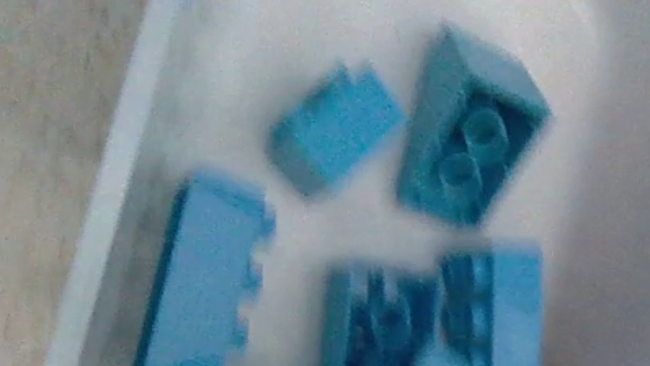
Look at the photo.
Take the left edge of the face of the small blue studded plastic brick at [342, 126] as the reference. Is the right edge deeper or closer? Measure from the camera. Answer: deeper
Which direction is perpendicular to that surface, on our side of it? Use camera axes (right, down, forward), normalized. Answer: x=0.25, y=-0.15, z=-0.96
